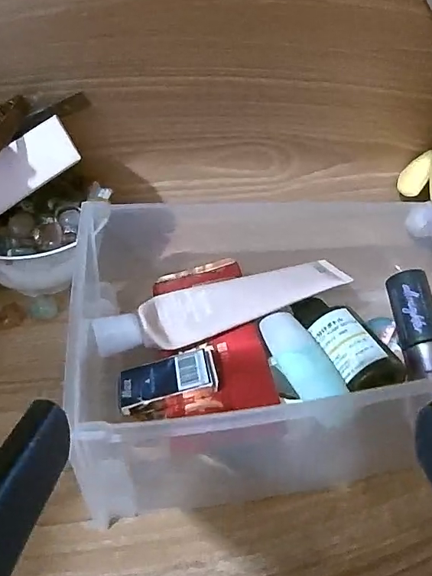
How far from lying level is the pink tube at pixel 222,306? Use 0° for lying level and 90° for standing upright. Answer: 7 degrees.
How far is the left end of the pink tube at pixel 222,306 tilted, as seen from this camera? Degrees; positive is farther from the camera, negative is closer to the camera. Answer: -15
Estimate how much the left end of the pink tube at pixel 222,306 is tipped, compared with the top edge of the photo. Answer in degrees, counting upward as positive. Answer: -17
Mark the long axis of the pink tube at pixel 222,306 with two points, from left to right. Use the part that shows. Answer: 96,343 and 348,267
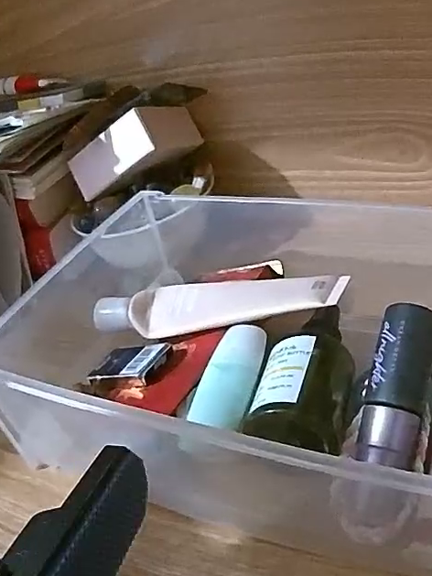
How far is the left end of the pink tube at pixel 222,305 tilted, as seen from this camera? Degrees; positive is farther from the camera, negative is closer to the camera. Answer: 30
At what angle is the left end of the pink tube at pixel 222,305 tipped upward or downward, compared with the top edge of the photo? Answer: Down by 8 degrees.
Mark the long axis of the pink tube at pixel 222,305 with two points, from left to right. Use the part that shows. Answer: 92,323 and 352,287
